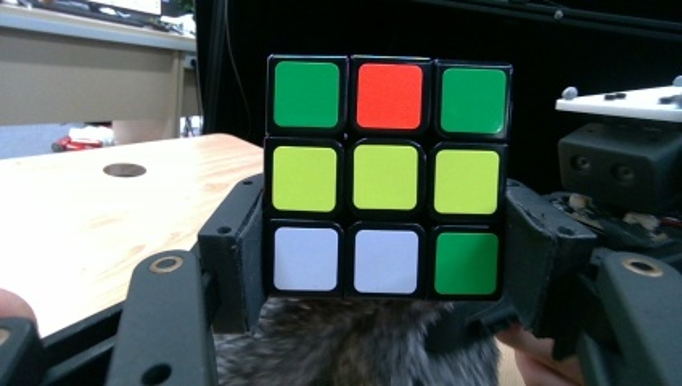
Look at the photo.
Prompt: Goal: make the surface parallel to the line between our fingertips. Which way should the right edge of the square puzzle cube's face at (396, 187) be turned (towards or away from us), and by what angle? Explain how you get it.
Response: Normal (right, down, forward): [-0.04, 0.09, -0.99]
Line between the fingertips: [1.00, 0.00, 0.00]
Result: turn it 2° away from us

